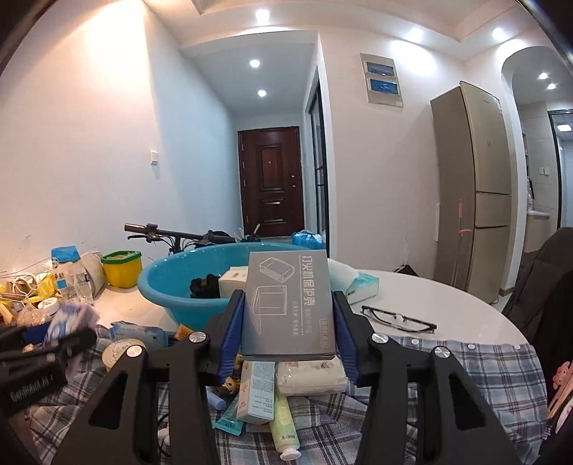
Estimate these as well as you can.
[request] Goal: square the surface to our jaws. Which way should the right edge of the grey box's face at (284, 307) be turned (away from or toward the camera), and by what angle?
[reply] turn it away from the camera by 6 deg
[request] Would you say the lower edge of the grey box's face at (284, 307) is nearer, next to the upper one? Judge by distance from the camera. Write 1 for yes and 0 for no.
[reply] 1
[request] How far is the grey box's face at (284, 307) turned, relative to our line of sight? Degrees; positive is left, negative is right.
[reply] 6
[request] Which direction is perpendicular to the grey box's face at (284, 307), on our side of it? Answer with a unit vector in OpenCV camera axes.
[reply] [-0.09, -0.68, -0.72]
